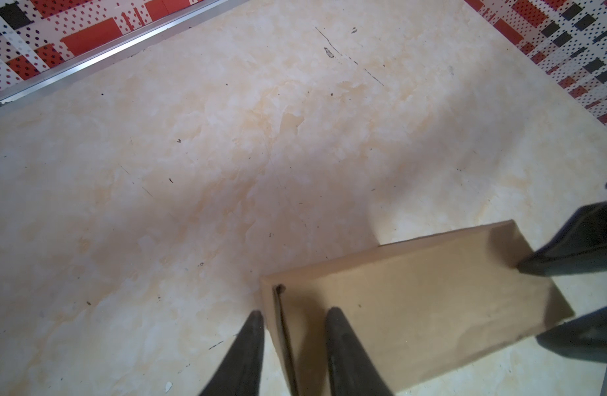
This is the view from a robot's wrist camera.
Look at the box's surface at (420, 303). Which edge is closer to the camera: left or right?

left

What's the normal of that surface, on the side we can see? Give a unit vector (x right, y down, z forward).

(0.20, -0.34, -0.92)

